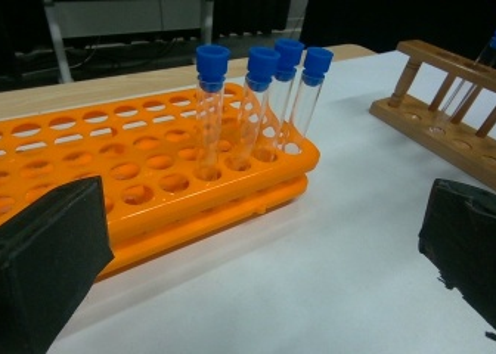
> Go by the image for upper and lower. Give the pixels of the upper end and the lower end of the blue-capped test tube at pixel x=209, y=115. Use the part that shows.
x=212, y=44 and x=206, y=180
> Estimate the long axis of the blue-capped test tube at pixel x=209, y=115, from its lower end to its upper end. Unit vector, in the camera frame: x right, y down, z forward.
[0.12, -0.73, -0.67]
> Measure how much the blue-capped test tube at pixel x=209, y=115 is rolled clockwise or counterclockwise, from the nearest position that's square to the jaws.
Clockwise by 6°
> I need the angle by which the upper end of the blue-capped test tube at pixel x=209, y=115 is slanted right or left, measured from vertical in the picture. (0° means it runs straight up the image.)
Right by 3°
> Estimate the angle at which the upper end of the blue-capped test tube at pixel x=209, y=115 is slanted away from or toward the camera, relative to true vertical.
Toward the camera by 1°
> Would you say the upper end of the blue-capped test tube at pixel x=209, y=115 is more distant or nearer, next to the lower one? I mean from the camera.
Nearer
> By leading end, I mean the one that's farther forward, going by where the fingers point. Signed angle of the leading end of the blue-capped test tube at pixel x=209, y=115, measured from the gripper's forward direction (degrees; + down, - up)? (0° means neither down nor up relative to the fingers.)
65
